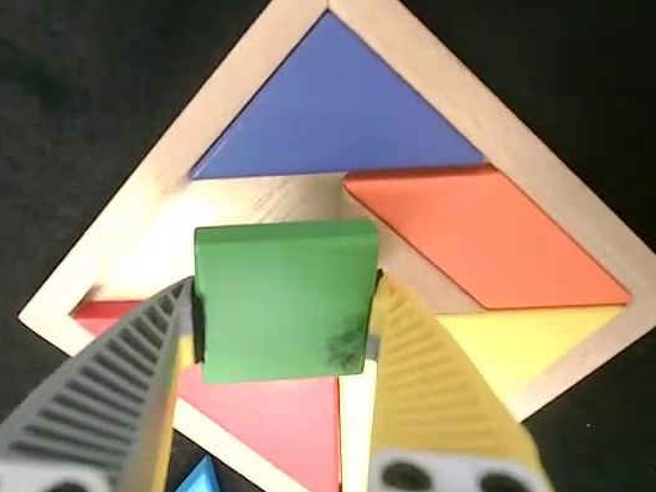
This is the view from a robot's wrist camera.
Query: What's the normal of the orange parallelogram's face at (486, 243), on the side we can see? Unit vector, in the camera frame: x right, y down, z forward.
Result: [0.07, 0.47, -0.88]
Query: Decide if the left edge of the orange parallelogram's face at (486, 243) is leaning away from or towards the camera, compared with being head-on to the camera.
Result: towards
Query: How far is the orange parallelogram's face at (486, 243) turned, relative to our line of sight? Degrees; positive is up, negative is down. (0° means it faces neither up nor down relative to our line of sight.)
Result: -29
